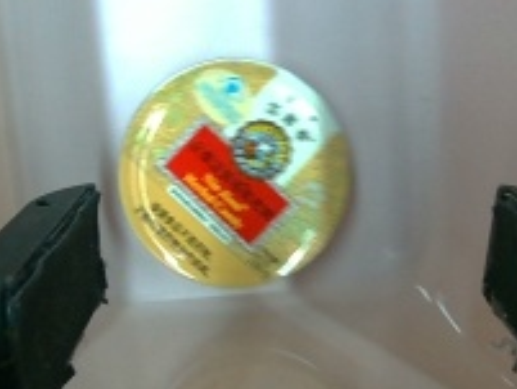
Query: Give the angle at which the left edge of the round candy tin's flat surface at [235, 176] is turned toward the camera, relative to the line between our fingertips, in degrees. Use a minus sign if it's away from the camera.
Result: 3
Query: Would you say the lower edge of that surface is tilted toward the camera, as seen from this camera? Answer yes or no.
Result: no
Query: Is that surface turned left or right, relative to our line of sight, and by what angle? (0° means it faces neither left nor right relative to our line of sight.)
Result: right by 2°
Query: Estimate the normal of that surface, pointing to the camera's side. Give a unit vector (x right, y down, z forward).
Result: [0.08, 0.17, -0.98]
